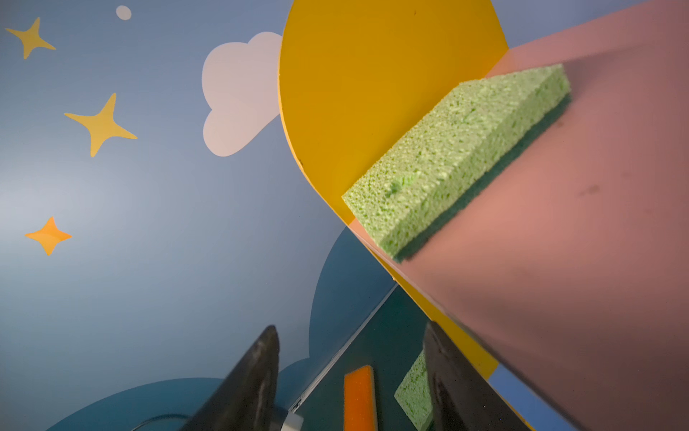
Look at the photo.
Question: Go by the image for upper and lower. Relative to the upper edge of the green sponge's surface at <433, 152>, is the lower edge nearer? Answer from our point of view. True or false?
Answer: True

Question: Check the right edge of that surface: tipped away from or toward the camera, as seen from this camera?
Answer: Toward the camera

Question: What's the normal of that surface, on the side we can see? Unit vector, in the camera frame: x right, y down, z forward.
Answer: [-0.62, -0.65, -0.43]

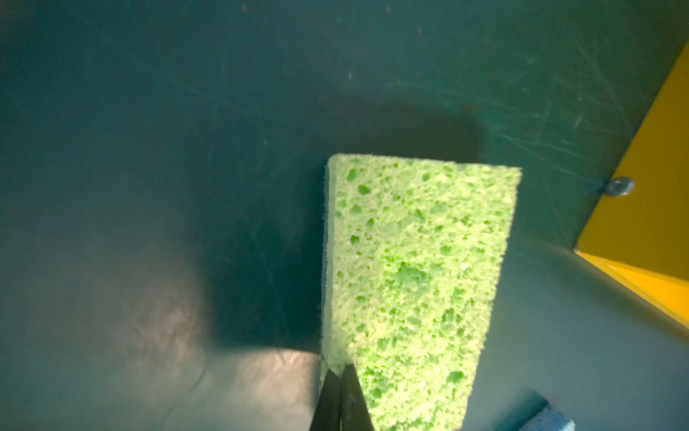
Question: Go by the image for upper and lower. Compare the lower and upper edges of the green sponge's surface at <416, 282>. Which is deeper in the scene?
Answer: The lower edge

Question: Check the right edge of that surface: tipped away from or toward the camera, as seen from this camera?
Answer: Away from the camera

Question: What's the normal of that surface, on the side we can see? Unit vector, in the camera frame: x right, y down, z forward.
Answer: [0.22, 0.12, -0.97]

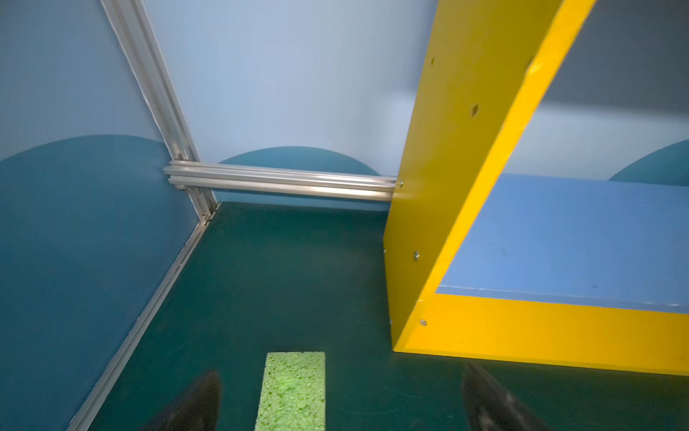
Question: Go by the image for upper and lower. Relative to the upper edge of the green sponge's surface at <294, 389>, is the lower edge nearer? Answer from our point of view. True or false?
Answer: True

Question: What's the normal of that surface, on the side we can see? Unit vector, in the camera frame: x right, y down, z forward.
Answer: [0.05, -0.75, -0.66]

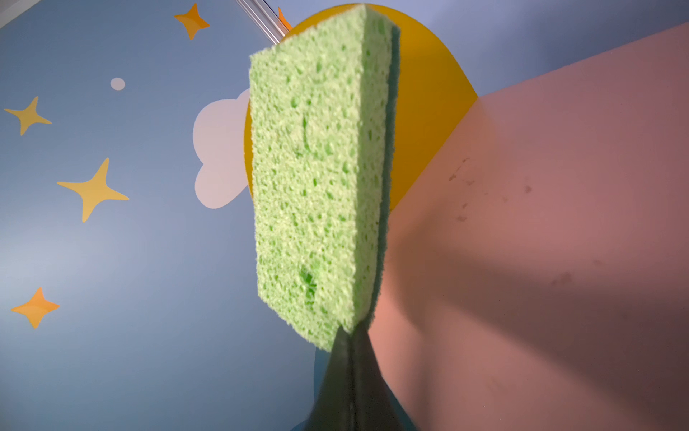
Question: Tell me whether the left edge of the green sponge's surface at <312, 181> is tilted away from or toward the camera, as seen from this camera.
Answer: Away from the camera

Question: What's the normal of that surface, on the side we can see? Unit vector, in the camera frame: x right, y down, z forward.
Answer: [-0.67, 0.18, -0.72]

